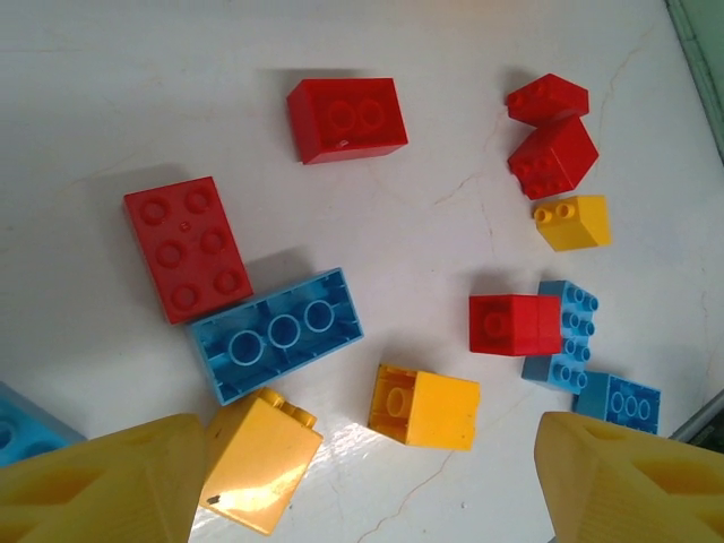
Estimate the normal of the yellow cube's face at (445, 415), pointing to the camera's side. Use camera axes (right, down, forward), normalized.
x=0.50, y=-0.07, z=-0.86

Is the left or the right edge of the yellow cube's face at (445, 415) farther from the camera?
Right

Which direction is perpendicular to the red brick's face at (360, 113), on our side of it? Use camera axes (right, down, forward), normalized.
x=0.49, y=0.01, z=-0.87

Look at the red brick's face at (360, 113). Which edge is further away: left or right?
Right

